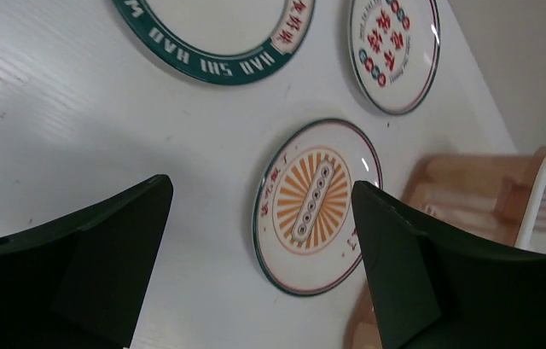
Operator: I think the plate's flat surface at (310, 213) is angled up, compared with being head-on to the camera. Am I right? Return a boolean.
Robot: false
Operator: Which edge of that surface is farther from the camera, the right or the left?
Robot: right
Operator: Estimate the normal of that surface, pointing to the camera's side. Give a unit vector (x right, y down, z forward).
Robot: (0.60, 0.16, -0.78)
